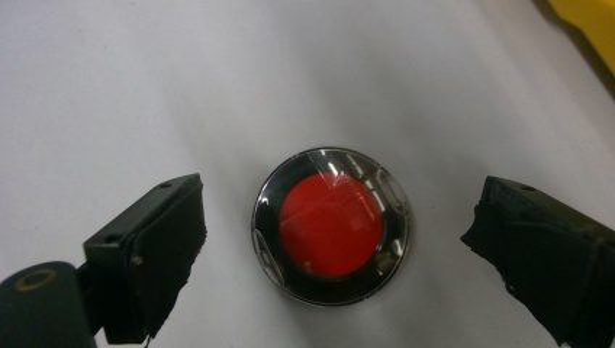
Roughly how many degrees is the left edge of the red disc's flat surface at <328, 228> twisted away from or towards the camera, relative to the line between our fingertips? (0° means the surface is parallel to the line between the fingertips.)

Away from the camera by 2 deg

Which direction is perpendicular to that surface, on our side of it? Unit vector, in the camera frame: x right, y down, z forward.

x=-0.03, y=-0.12, z=-0.99

